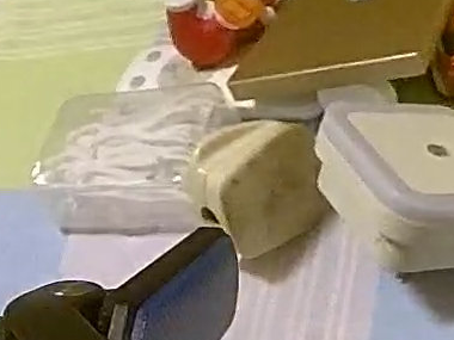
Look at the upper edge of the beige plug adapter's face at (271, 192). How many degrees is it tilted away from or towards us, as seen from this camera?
15° towards us
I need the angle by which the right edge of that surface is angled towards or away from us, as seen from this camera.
38° away from us
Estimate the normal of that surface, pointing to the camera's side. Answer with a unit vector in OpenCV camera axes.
[0.56, 0.19, -0.80]
